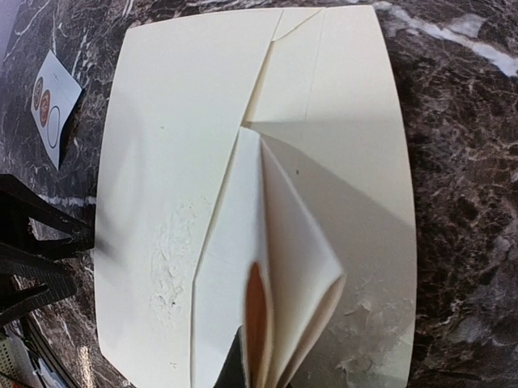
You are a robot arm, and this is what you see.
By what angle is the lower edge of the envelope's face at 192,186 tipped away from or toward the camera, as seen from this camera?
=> away by 2°
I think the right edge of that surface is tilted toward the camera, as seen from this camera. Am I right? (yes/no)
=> yes
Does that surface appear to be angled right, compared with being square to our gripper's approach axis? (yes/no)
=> no
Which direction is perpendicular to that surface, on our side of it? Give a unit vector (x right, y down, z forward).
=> (-0.47, 0.04, -0.88)
